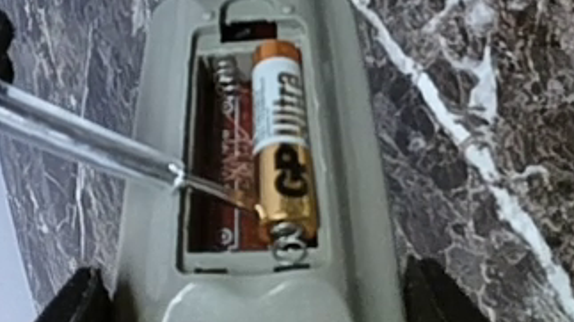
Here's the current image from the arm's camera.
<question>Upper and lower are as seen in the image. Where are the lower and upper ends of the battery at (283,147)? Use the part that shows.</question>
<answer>(289,254) and (276,40)</answer>
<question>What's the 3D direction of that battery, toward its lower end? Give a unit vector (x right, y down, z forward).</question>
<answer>[0.06, 0.85, -0.52]</answer>
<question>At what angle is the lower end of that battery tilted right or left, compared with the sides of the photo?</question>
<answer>3 deg right</answer>
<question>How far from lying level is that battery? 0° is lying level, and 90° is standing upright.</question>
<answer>27 deg</answer>
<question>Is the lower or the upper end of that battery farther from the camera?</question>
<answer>The upper end</answer>
